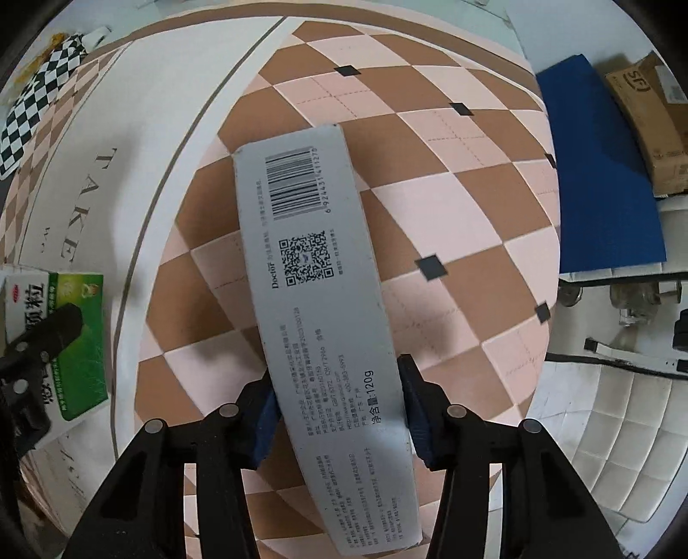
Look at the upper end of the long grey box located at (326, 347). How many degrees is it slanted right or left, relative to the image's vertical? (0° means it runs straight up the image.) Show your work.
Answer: Ends: upper (282, 132); lower (382, 555)
Result: left by 13 degrees
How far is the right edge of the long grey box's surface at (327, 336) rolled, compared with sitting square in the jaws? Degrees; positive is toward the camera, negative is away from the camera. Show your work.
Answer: Normal (right, down, forward): [0.03, -0.10, -0.99]
Line between the fingertips: [1.00, 0.00, 0.01]
Result: -1
